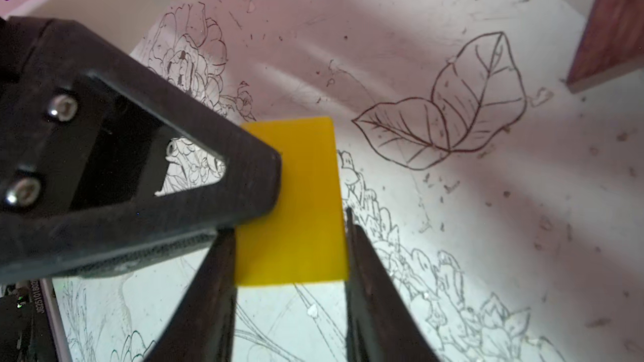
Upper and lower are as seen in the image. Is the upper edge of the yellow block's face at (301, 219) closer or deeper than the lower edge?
deeper

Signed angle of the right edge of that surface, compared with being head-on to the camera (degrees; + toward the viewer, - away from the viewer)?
3

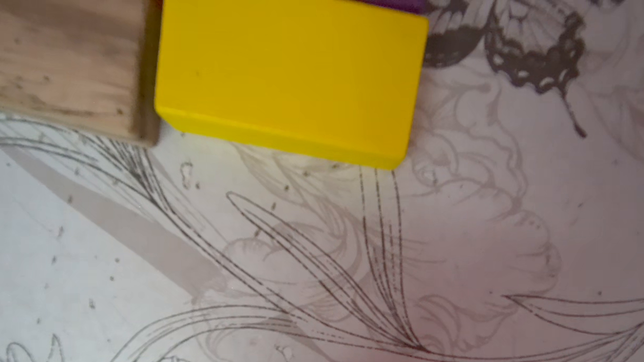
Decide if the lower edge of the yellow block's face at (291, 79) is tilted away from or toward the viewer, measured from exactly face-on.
toward the viewer

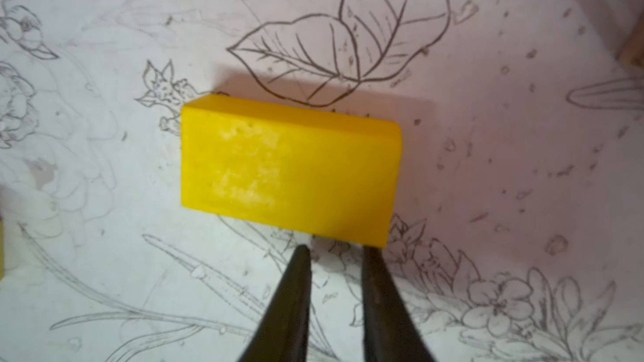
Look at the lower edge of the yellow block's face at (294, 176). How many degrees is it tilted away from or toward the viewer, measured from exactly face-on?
27 degrees away from the viewer

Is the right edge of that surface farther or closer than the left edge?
closer

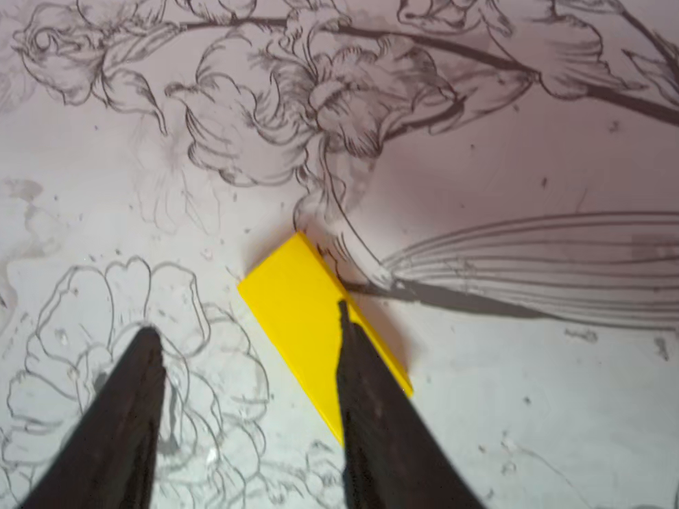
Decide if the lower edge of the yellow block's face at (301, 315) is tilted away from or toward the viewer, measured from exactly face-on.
away from the viewer

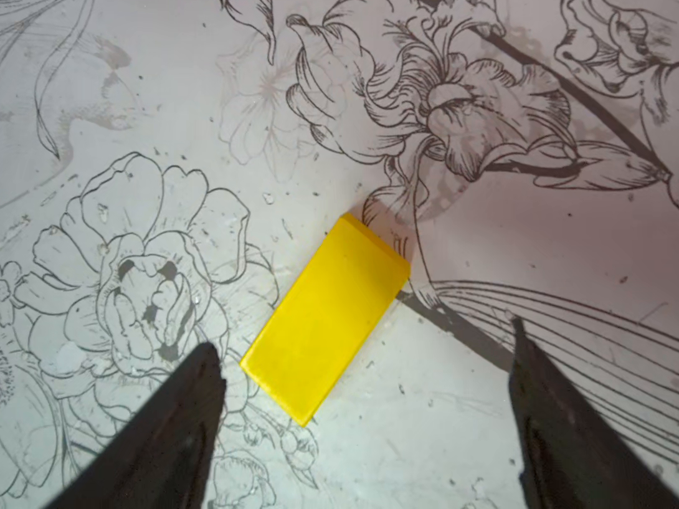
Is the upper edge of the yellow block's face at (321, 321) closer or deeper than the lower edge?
closer

